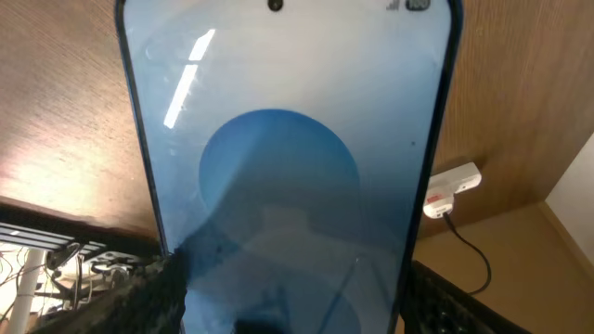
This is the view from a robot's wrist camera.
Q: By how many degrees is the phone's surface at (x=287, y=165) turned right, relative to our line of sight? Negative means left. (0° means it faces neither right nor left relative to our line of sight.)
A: -7
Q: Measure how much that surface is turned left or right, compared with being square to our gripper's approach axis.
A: left by 5°
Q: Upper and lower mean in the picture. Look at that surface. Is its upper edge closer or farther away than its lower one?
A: closer
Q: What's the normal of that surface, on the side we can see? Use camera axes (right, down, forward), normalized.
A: x=-0.09, y=0.43, z=-0.90
